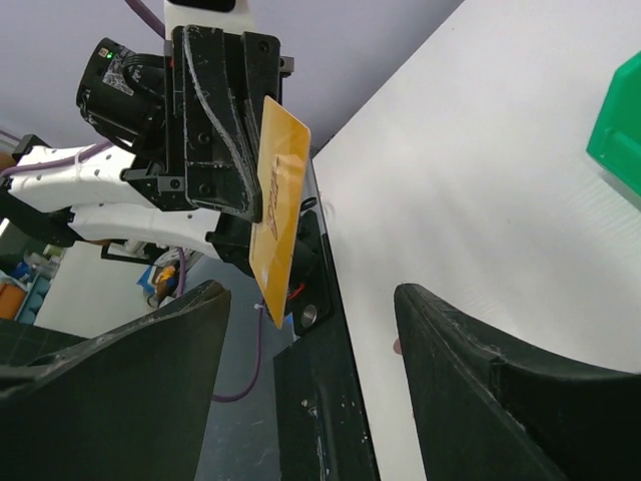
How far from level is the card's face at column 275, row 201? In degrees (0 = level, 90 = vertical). 30°.
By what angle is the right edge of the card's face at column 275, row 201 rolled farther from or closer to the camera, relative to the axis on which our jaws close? 65° closer to the camera.
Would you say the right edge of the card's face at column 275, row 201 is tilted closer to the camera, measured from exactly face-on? Yes.
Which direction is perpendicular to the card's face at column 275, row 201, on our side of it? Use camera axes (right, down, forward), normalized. (-0.90, 0.06, -0.43)
